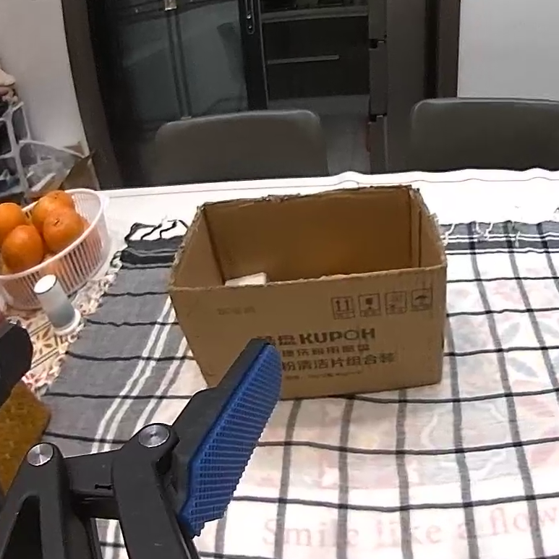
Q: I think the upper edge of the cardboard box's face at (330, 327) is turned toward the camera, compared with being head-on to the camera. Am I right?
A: Yep
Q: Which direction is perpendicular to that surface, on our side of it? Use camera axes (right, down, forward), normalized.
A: (-0.08, 0.63, -0.77)
